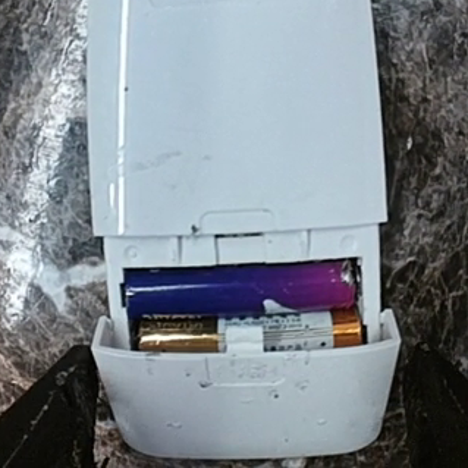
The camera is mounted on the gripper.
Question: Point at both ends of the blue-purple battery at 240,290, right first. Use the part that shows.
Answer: 356,285 and 125,290

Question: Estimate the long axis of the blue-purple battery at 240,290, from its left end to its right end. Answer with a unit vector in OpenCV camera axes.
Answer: x=1.00, y=-0.03, z=-0.04

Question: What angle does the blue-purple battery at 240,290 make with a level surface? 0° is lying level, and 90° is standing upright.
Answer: 0°.

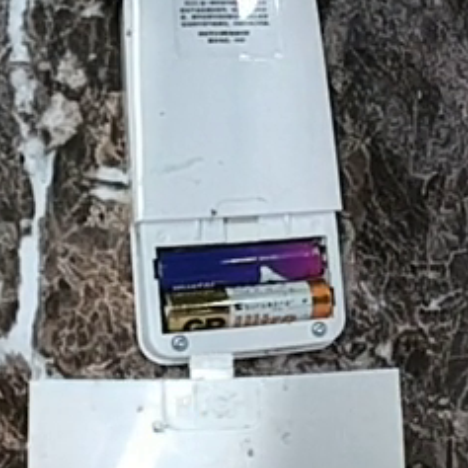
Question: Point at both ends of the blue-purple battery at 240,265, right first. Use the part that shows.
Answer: 324,257 and 156,272

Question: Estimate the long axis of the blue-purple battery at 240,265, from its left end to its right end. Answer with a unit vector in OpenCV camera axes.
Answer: x=0.97, y=-0.08, z=0.21

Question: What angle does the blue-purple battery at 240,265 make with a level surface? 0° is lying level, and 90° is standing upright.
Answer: 1°.

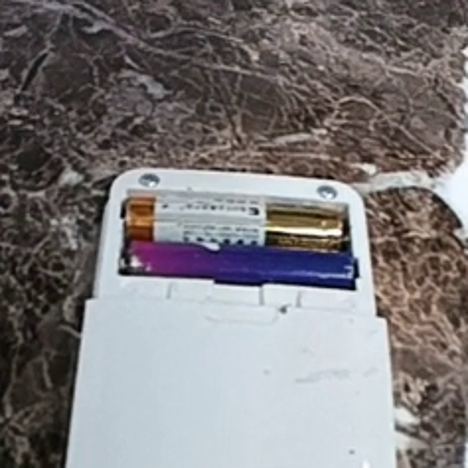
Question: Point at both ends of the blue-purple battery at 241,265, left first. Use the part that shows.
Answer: 126,258 and 356,275

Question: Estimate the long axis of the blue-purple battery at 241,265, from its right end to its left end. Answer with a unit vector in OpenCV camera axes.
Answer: x=-1.00, y=-0.06, z=-0.05

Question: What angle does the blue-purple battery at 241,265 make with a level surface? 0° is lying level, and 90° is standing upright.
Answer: 0°.

